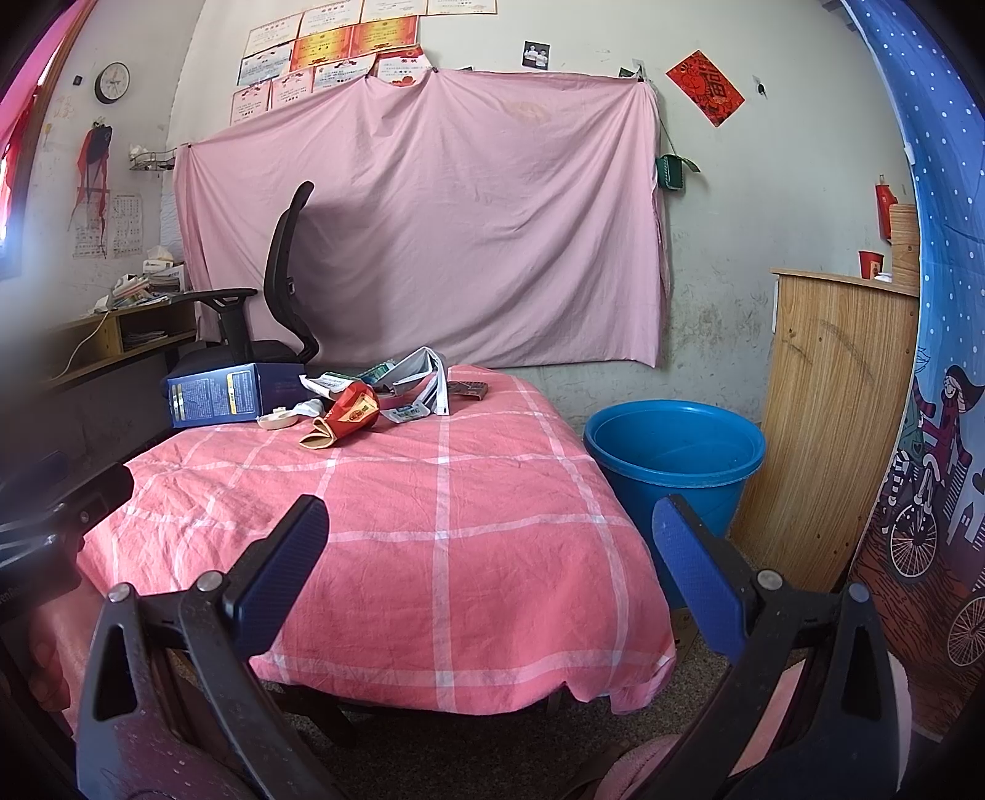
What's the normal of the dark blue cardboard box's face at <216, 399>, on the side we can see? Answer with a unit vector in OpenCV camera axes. (0.03, 0.10, -0.99)
